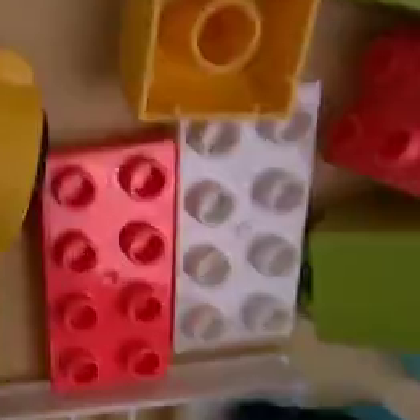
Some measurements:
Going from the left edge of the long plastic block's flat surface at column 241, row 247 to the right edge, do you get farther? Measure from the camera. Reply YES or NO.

YES

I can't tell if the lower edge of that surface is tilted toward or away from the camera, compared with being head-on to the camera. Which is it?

Away from the camera

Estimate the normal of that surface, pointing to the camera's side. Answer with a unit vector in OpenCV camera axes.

x=0.35, y=0.27, z=-0.90

